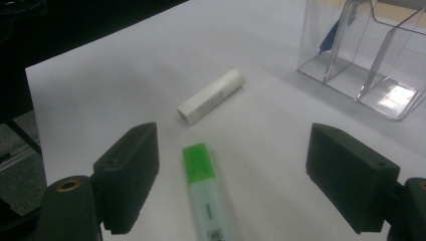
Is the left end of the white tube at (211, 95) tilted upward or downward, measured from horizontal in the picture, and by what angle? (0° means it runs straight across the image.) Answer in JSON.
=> {"direction": "down", "degrees": 36}
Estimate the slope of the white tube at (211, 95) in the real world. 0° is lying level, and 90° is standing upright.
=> 2°
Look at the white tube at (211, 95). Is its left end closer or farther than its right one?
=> Closer
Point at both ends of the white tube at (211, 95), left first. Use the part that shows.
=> (181, 117) and (242, 73)
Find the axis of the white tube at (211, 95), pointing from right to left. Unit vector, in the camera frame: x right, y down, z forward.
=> (-0.75, 0.58, -0.32)
